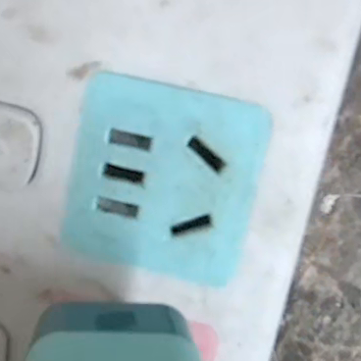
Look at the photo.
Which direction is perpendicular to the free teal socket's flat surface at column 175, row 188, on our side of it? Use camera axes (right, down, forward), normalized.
(0.03, 0.31, -0.95)
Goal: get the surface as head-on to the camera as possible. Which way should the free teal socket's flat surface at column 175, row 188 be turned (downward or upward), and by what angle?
Turn it 19° up.
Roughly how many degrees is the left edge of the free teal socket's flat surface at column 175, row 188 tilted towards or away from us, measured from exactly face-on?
1° towards.
